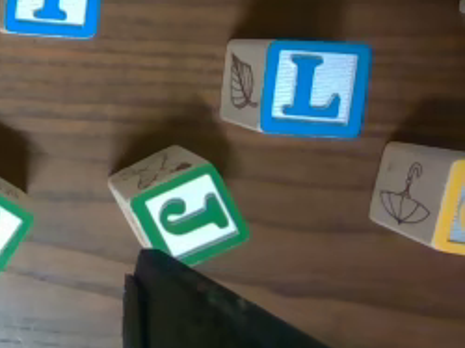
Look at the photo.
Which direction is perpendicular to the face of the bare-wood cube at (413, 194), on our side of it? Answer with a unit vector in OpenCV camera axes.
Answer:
x=-0.91, y=-0.12, z=-0.39
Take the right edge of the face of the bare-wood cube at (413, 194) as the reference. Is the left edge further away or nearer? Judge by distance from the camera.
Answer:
further away
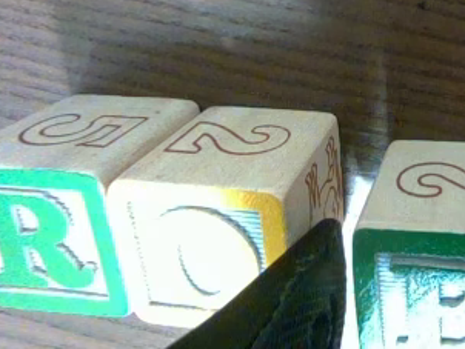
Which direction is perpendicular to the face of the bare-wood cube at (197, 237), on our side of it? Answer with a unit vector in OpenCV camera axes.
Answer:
x=-0.44, y=0.44, z=-0.78
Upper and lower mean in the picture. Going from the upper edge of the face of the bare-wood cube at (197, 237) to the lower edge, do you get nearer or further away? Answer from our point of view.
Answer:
further away
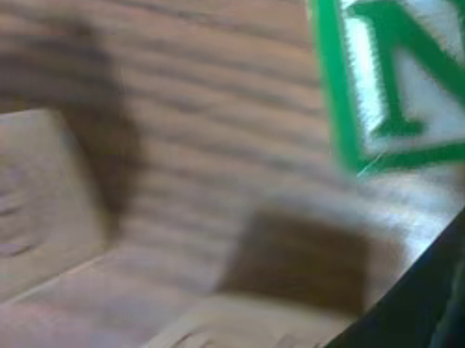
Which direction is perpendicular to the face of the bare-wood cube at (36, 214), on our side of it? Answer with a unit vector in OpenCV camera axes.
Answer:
x=0.78, y=-0.31, z=-0.54
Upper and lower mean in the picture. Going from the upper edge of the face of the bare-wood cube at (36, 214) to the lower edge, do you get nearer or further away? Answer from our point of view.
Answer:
nearer
